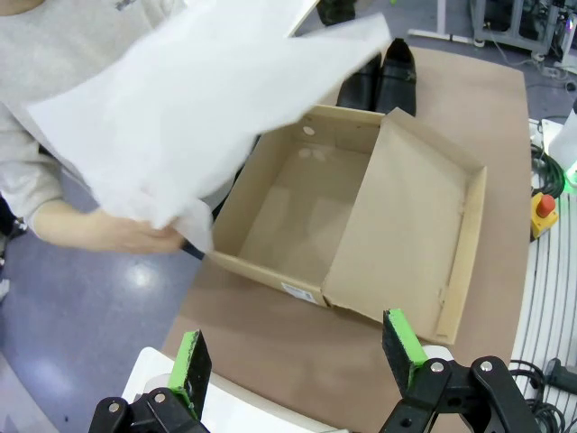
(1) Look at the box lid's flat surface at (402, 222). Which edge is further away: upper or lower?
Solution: upper
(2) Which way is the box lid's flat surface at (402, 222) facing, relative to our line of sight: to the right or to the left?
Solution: right
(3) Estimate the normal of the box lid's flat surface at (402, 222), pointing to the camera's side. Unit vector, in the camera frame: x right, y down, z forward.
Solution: (0.29, -0.25, -0.92)
